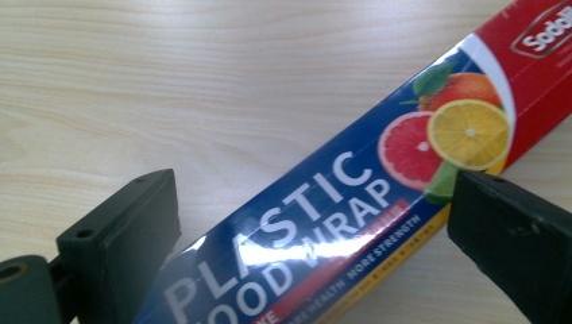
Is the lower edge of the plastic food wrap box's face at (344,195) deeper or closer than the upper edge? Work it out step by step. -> Normal (right, down, forward): [-0.11, -0.40, -0.91]
Result: Closer.
